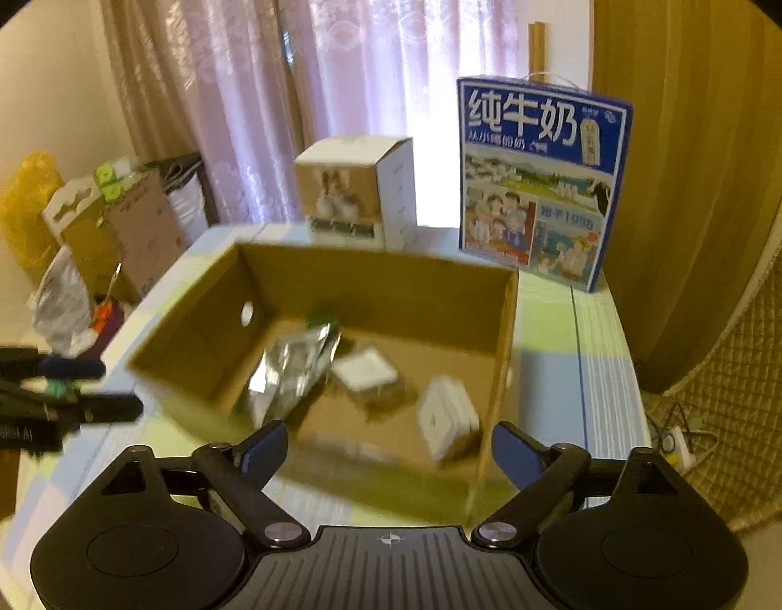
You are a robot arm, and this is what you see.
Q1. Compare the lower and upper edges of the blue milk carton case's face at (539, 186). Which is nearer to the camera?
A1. upper

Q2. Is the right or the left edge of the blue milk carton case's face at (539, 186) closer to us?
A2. right

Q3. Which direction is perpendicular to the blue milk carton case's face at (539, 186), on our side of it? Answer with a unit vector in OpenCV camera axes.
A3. x=-0.55, y=0.58, z=-0.60

